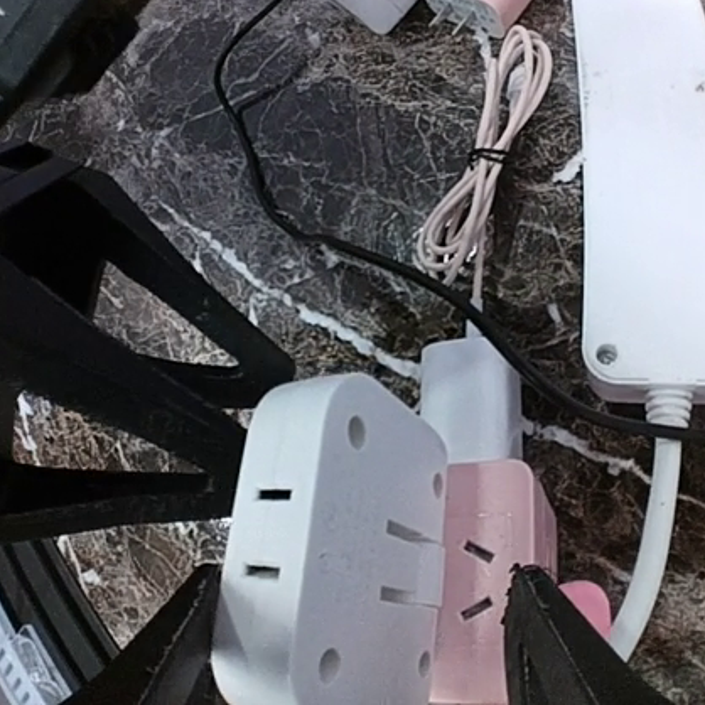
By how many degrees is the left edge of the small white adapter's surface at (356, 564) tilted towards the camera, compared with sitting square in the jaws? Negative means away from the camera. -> 57
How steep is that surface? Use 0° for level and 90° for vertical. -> 78 degrees
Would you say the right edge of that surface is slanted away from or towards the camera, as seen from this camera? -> Away from the camera
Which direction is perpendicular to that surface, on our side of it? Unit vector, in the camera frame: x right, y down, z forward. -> [0.82, -0.17, -0.55]
